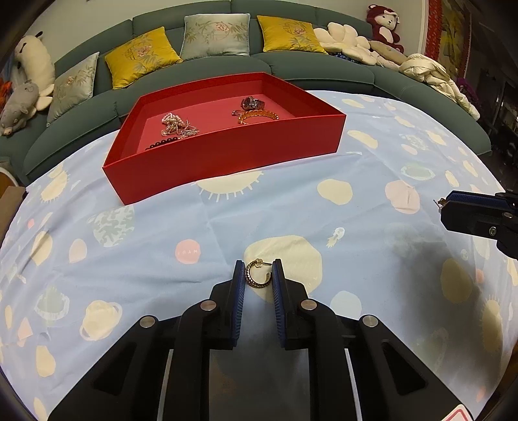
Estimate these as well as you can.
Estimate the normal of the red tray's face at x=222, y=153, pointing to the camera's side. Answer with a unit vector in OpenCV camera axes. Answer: (0.35, 0.71, -0.62)
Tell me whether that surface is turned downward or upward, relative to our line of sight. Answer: downward
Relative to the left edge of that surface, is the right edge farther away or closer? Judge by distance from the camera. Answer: farther away
